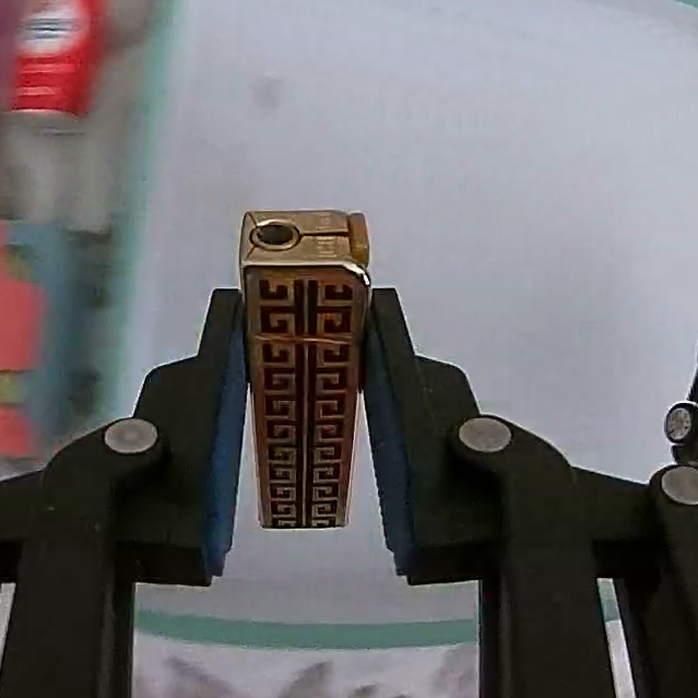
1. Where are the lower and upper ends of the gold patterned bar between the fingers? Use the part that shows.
(305, 528) and (300, 210)
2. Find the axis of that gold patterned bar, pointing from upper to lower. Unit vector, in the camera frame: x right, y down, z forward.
x=-0.02, y=0.82, z=0.57
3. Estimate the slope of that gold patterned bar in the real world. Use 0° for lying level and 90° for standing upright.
31°
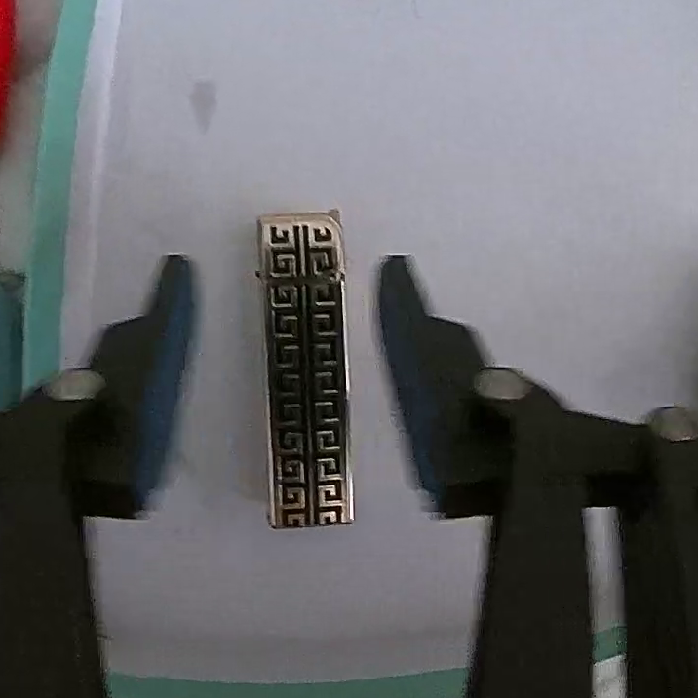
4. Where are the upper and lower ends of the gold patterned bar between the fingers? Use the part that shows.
(300, 212) and (311, 527)
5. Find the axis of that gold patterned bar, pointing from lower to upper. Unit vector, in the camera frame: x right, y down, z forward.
x=-0.04, y=-0.99, z=-0.11
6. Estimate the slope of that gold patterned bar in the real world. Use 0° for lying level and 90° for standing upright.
1°
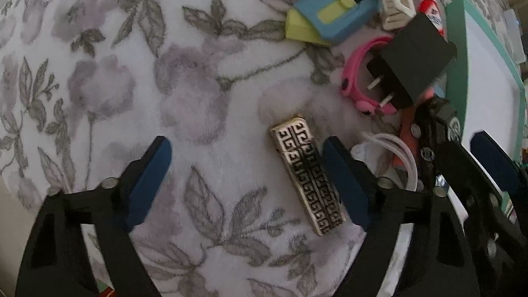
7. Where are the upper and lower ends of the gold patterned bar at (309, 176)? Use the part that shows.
(286, 120) and (330, 231)
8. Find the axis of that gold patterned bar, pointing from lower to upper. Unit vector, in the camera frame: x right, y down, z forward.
x=-0.39, y=-0.91, z=-0.17
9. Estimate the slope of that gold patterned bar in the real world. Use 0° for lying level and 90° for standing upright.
1°
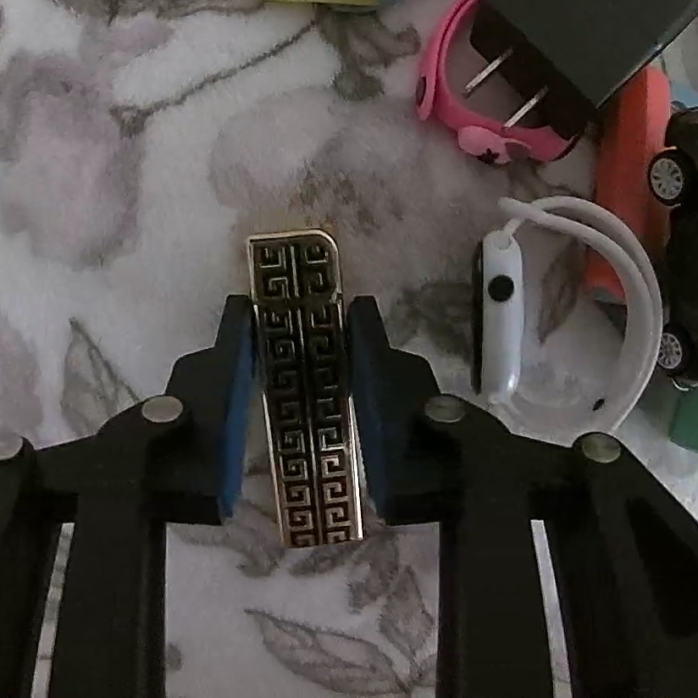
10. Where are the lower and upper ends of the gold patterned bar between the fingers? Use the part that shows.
(322, 545) and (291, 231)
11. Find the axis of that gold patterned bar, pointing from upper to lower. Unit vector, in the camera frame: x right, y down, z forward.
x=0.08, y=0.96, z=0.26
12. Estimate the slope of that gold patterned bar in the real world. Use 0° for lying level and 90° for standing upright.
5°
